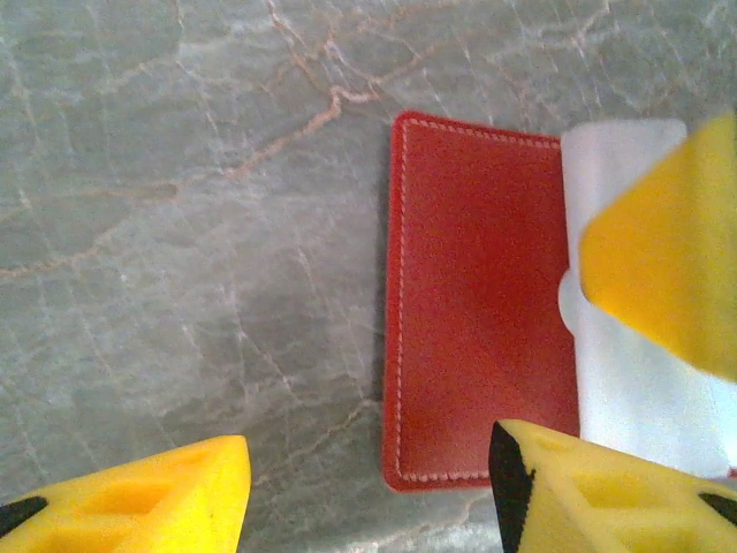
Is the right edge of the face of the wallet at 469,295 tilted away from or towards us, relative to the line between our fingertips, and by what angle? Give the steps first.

Normal (right, down, forward): (0.17, -0.14, -0.98)
Line between the fingertips: (1.00, -0.02, -0.01)
Result: Away from us by 10 deg

